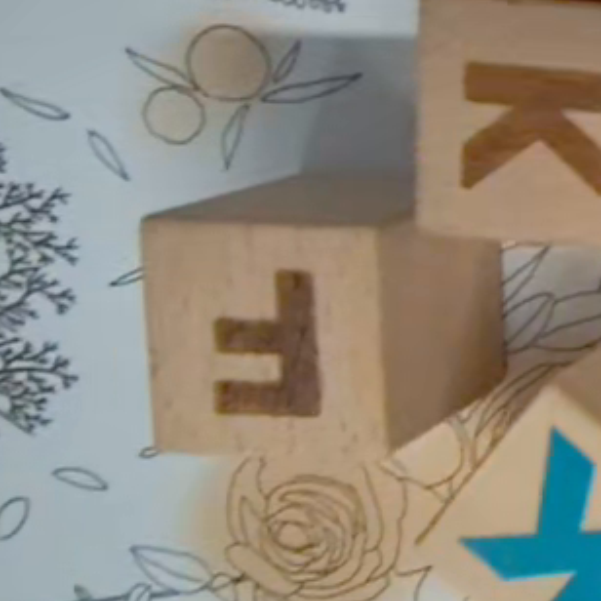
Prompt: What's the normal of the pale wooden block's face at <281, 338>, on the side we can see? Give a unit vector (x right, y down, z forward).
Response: x=-0.55, y=0.23, z=-0.80

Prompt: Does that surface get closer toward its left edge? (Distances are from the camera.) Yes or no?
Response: no

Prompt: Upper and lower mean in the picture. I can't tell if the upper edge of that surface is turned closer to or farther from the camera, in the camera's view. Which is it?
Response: closer

